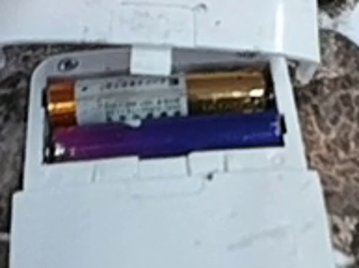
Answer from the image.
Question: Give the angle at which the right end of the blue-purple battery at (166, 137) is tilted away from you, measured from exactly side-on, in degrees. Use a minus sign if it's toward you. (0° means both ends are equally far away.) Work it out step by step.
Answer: Ends: right (282, 127); left (52, 150)
Axis, left to right (right, down, forward): (1.00, -0.09, 0.03)
Result: 1

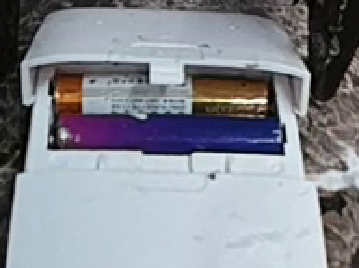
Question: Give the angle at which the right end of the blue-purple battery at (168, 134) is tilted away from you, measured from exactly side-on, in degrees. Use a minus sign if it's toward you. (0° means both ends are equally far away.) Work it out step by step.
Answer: Ends: right (282, 140); left (54, 132)
Axis, left to right (right, down, forward): (1.00, 0.03, 0.03)
Result: 1

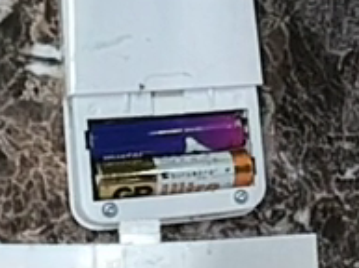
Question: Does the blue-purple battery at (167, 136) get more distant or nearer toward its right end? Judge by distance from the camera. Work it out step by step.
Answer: Ends: right (246, 129); left (88, 143)
Axis, left to right (right, down, forward): (0.97, -0.09, 0.24)
Result: more distant

